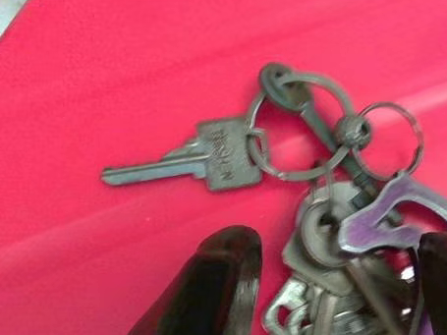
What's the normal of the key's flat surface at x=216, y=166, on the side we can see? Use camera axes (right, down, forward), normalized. [-0.15, -0.22, -0.96]
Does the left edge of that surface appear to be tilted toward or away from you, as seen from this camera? Away from me
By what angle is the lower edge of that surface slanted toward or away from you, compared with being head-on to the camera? Toward me by 13 deg
